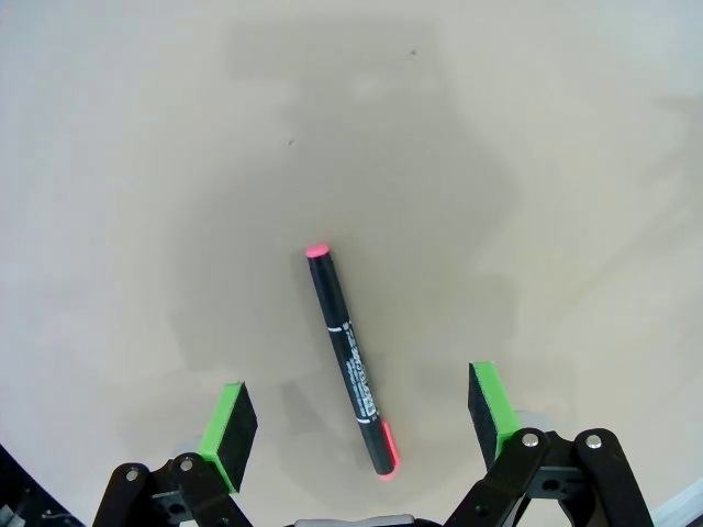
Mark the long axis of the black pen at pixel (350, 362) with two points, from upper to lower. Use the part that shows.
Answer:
(312, 246) and (391, 478)
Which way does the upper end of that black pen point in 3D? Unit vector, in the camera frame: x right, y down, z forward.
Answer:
[-0.26, -0.90, -0.34]
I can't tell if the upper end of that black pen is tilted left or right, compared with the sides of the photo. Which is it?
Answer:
Left
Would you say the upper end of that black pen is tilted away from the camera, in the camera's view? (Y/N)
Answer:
N
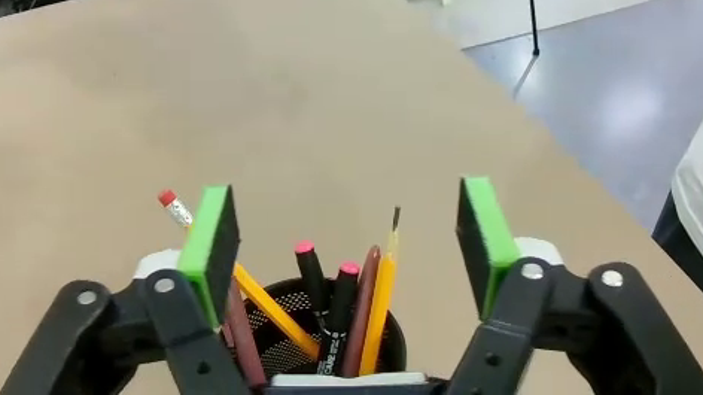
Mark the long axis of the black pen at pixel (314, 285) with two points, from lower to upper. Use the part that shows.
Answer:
(325, 328) and (303, 242)
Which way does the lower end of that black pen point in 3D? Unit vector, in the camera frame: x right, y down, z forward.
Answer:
[0.20, 0.93, 0.31]
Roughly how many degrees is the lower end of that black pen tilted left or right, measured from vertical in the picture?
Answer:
14° right
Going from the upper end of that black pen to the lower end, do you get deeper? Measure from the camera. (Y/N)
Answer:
Y
